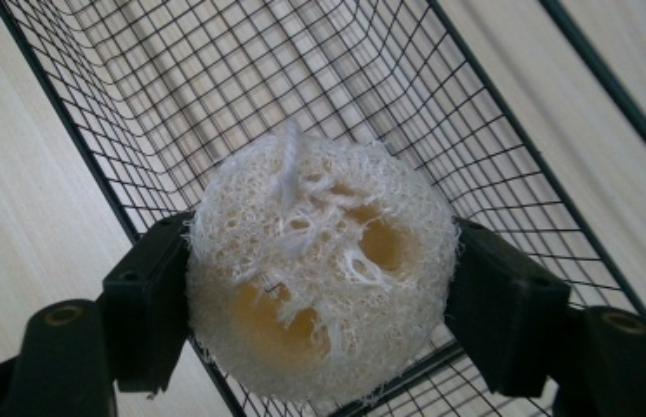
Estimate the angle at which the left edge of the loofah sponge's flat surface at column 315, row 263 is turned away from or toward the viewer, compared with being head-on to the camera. Toward by 7°
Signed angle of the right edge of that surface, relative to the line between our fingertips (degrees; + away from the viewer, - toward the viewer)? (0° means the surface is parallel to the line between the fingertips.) 1
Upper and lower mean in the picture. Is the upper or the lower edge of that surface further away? Lower
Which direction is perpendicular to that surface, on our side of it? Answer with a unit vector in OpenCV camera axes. [0.14, 0.14, -0.98]
